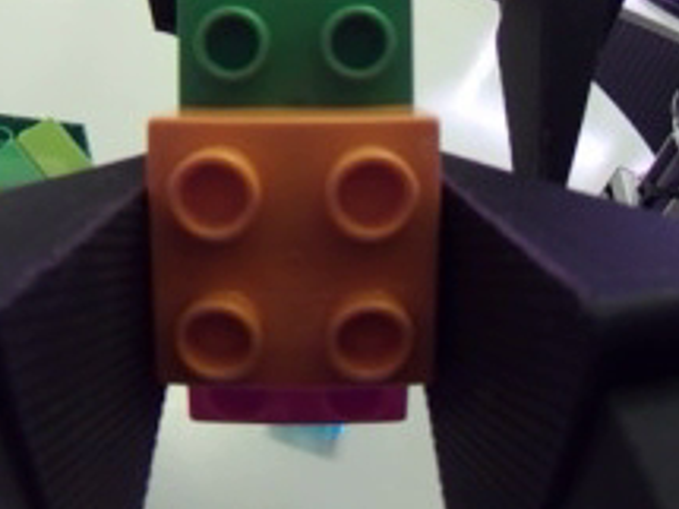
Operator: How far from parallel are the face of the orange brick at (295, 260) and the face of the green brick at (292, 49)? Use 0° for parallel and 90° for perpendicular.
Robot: 6°
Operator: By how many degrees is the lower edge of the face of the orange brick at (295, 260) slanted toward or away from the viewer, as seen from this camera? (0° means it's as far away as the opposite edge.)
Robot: 18° away
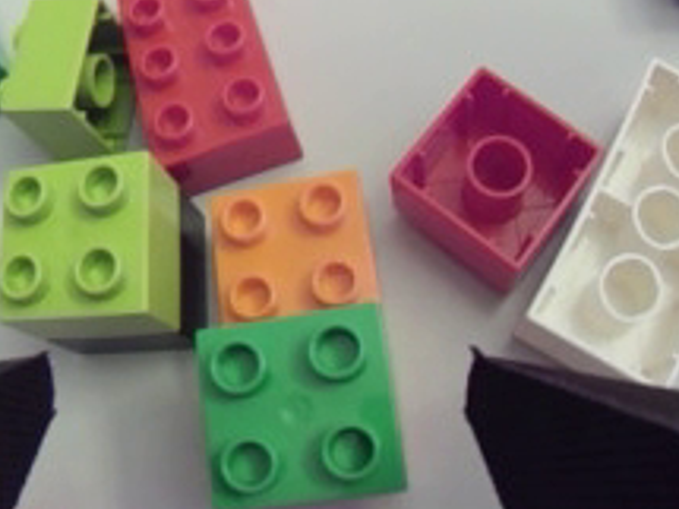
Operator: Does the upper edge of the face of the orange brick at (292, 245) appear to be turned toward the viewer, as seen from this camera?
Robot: No
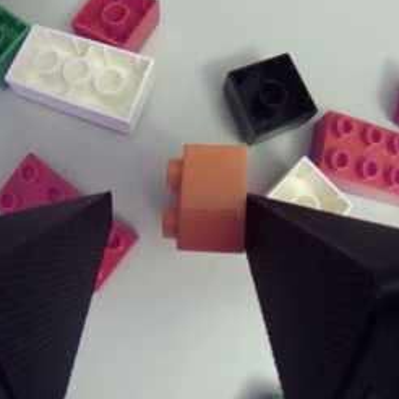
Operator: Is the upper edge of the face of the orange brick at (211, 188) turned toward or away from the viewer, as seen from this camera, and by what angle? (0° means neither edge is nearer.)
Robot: 5° away
